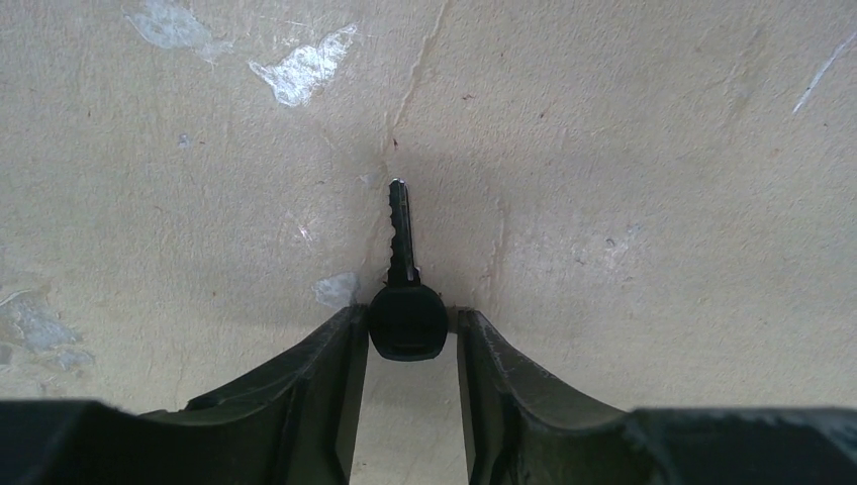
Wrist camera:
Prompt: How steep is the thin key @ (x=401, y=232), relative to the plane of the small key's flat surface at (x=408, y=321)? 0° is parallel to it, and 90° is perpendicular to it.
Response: 3 degrees

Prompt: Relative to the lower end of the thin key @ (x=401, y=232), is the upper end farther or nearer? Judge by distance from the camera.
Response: nearer

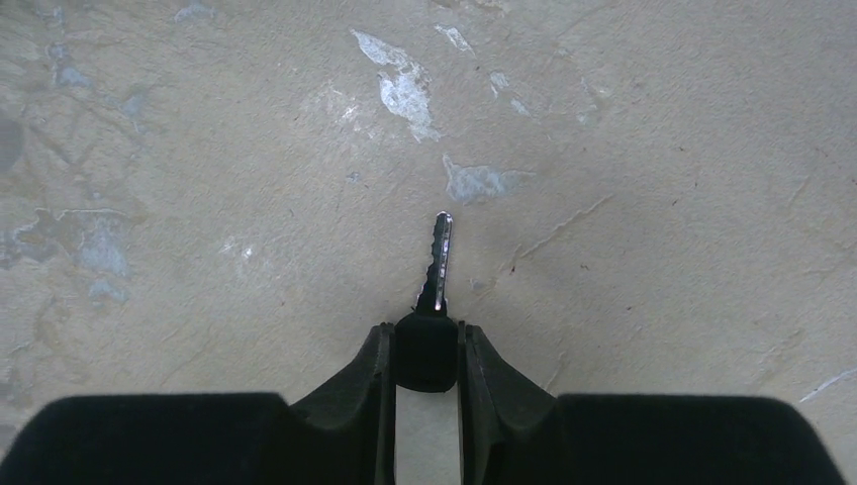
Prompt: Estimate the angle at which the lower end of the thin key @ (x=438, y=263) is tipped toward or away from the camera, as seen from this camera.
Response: 8 degrees away from the camera

